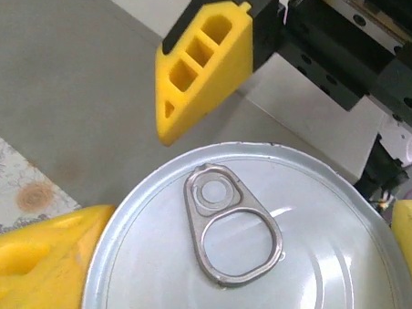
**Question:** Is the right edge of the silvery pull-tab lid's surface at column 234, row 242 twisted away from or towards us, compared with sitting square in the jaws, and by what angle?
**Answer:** away by 8 deg

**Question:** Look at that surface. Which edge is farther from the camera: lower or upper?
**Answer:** upper

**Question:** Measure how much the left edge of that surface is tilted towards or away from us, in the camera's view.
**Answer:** towards by 5 deg

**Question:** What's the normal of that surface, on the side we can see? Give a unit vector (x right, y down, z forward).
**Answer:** (0.01, -0.46, -0.89)

